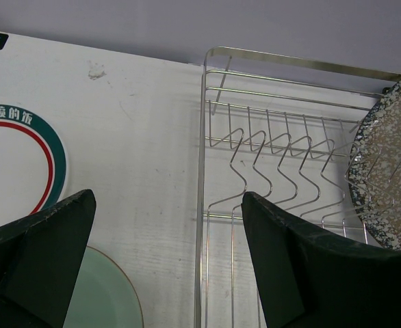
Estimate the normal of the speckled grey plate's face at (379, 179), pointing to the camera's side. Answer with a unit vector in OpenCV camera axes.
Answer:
x=-0.79, y=-0.27, z=-0.56
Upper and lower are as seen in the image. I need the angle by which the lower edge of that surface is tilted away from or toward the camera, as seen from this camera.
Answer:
14 degrees toward the camera
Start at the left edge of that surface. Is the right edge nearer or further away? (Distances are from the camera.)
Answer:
nearer
